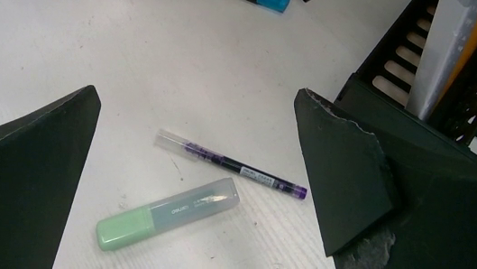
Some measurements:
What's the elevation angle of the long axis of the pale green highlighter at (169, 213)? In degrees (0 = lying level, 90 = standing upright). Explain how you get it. Ends: left (96, 239); right (236, 190)
Axis, right to left (right, down, forward): [-0.93, 0.30, -0.23]
Up: [0.02, -0.31, -0.95]
Result: 6°
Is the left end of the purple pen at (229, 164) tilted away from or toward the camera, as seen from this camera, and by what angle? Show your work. Ends: left (156, 135); right (307, 194)
Axis, right to left (right, down, forward): [-0.93, -0.33, 0.14]
Result: 8° away from the camera
